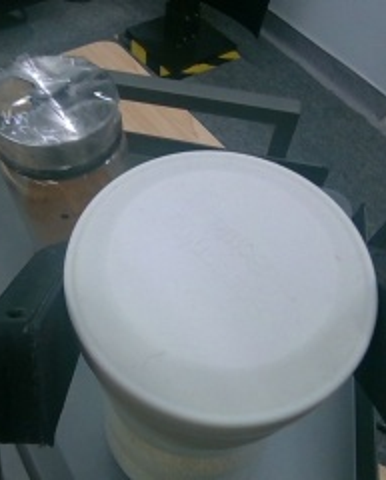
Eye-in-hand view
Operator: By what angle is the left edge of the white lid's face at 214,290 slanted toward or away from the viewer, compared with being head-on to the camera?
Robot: Toward by 7°
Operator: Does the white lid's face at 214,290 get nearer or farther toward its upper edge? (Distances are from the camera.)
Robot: Farther
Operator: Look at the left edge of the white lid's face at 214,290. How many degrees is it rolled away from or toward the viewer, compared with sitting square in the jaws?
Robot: Toward by 1°
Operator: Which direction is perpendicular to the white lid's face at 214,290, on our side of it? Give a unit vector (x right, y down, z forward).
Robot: (0.07, -0.55, -0.83)
